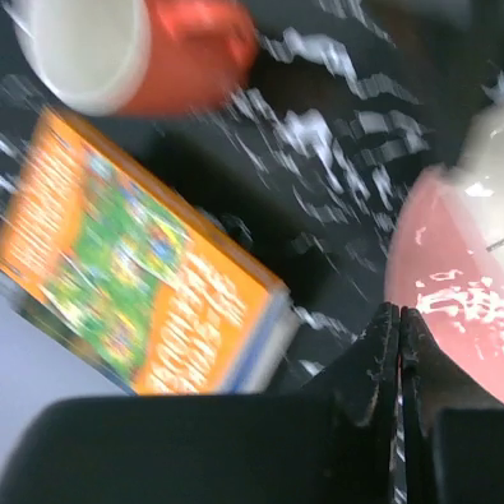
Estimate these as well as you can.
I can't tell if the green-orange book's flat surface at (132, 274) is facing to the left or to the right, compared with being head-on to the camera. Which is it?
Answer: Left
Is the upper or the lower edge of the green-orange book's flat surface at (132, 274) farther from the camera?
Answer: Lower
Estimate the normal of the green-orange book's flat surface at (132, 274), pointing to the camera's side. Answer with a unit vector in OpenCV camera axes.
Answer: x=-0.57, y=0.15, z=-0.81
